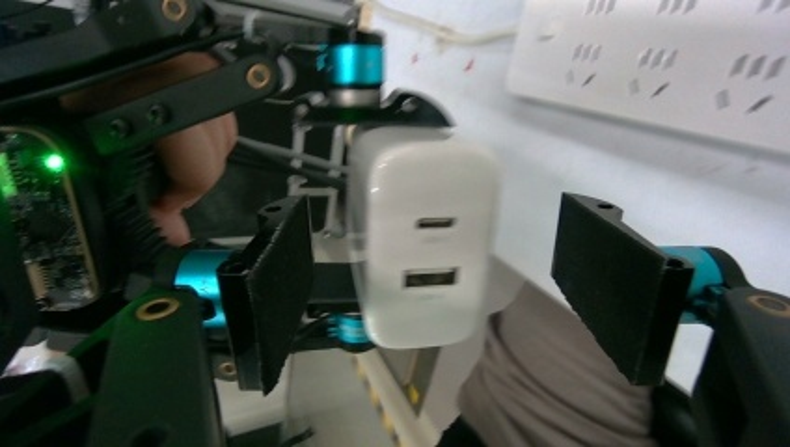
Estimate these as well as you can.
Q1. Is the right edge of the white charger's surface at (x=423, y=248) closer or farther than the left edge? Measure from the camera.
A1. farther

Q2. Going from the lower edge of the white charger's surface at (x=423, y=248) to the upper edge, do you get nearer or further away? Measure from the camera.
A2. nearer

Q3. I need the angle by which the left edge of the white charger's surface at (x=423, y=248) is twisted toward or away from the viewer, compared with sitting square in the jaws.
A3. toward by 7 deg

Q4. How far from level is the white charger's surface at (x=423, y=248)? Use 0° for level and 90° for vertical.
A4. 69 deg

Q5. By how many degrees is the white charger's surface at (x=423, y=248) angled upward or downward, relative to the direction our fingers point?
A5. down by 6 deg

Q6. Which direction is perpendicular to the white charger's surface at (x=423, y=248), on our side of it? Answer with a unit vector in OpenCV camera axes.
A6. (0.13, 0.39, -0.91)

